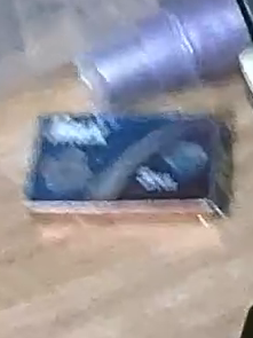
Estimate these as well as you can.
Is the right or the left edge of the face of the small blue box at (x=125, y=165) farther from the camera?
the left edge
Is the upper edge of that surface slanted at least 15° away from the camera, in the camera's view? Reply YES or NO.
YES
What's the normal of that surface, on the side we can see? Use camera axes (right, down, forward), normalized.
[-0.23, -0.51, -0.83]
